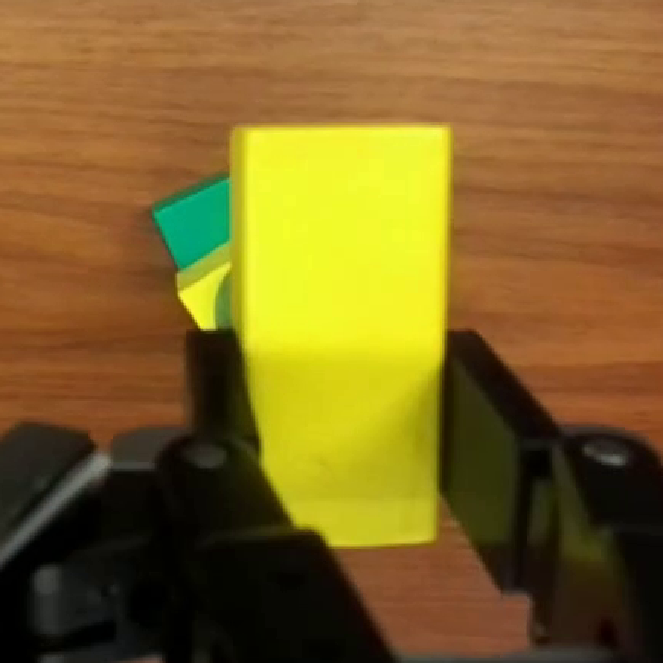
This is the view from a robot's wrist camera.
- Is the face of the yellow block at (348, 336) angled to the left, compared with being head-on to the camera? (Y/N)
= N
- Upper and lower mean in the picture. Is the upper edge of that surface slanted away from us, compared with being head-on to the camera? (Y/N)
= N
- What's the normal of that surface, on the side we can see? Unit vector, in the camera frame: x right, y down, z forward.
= [0.18, 0.18, -0.97]
